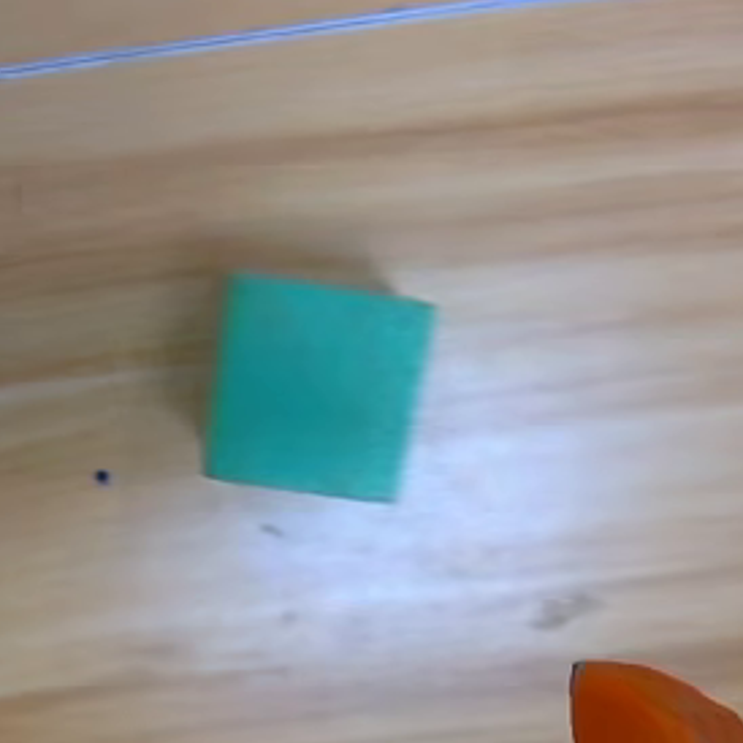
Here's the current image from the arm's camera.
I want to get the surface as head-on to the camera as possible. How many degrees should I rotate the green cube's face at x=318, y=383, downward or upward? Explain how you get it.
Normal (right, down, forward): x=0.16, y=0.11, z=-0.98
Result: turn it 7° upward

